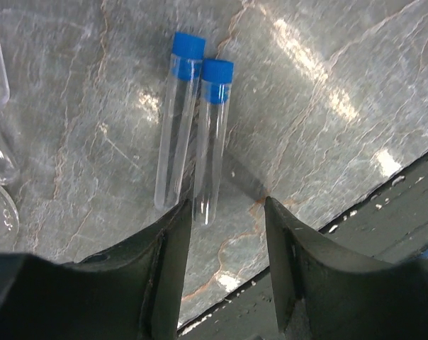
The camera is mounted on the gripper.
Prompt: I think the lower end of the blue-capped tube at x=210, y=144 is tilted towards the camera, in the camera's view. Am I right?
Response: no

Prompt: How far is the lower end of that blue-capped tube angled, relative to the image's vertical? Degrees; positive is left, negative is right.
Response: 6

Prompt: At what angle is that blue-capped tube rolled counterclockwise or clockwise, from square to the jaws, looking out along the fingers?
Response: clockwise by 8 degrees

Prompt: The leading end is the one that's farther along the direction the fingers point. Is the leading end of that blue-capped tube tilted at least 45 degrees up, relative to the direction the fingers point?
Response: yes

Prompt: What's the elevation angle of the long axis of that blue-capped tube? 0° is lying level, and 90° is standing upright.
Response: 3 degrees

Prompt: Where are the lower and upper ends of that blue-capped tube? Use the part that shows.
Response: x=202, y=225 and x=219, y=60

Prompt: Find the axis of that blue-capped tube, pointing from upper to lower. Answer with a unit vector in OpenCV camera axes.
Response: (-0.10, 0.88, 0.47)

